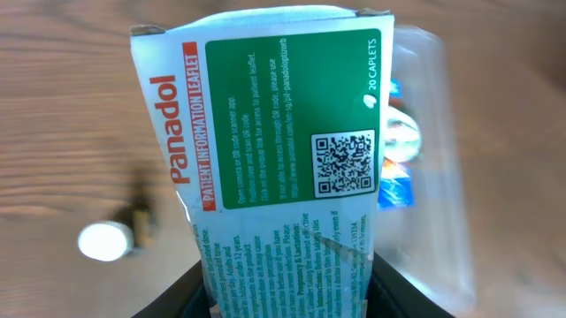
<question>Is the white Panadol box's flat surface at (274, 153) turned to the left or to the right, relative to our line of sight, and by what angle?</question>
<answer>0°</answer>
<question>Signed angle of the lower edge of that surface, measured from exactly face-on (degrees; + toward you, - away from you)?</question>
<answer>-14</answer>
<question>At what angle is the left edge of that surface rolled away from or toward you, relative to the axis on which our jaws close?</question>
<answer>2° toward me</answer>
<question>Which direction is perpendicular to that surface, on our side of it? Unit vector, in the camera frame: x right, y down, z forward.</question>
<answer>[0.03, 0.26, -0.97]</answer>
